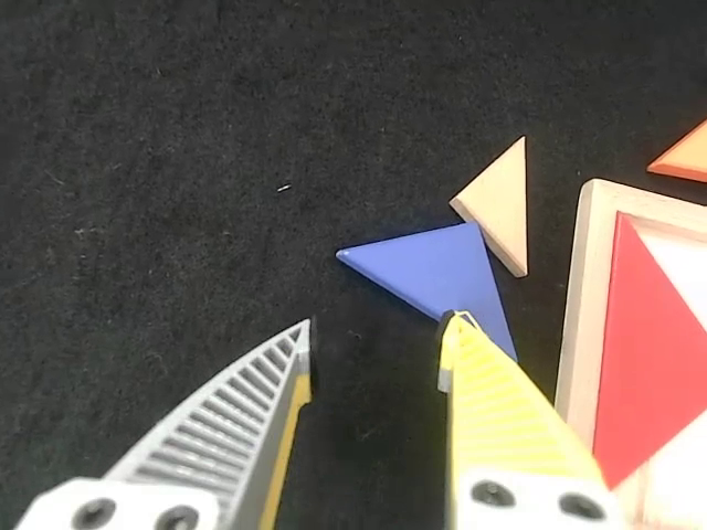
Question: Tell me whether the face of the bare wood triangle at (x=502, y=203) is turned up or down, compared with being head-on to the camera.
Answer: up

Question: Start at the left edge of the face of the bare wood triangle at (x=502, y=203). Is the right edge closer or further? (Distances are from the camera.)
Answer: further

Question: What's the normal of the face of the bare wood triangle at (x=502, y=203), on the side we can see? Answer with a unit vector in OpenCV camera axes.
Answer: (0.17, -0.17, -0.97)

